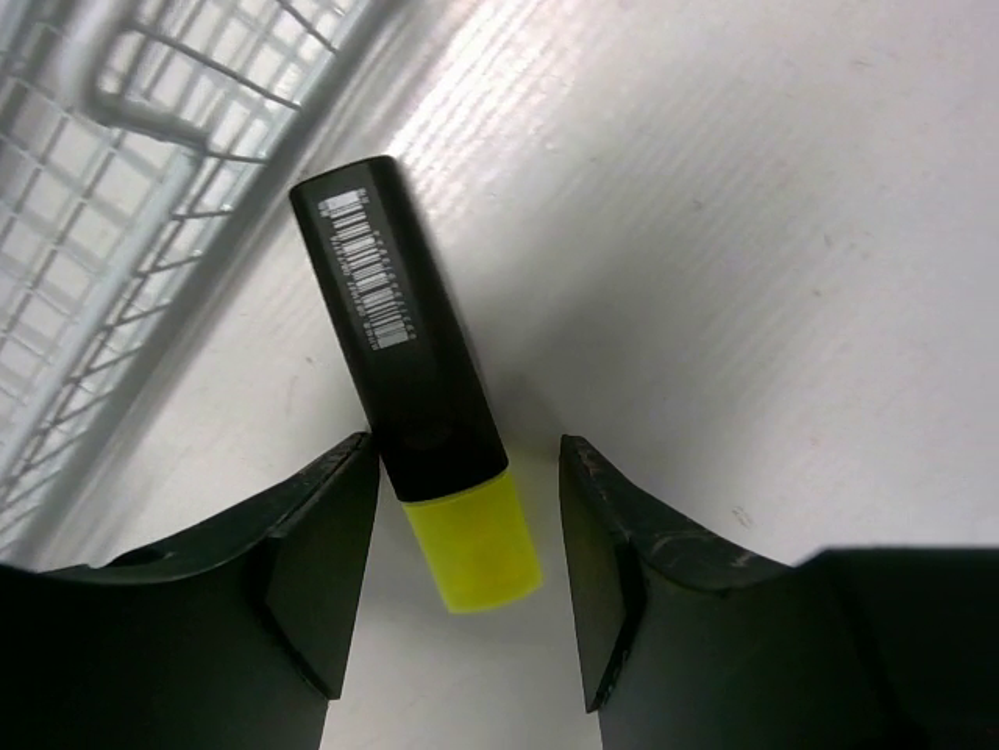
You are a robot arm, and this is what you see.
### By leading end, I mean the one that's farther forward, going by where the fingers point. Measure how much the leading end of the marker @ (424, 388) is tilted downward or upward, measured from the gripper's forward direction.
upward by 51 degrees

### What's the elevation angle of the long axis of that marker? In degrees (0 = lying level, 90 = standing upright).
5 degrees

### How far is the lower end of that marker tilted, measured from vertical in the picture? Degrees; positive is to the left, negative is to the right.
-20

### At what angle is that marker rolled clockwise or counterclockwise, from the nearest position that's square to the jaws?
counterclockwise by 24 degrees

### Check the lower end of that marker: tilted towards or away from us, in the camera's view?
away from us

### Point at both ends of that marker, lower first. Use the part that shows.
(504, 605) and (343, 166)

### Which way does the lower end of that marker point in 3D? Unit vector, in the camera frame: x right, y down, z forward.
[0.32, 0.93, 0.18]

